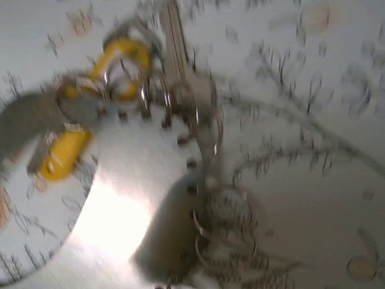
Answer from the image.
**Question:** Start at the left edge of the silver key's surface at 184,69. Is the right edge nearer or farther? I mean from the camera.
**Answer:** Nearer

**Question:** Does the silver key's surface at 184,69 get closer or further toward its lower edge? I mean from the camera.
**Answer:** Closer

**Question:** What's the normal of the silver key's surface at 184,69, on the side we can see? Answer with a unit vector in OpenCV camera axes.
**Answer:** [-0.20, -0.08, -0.98]

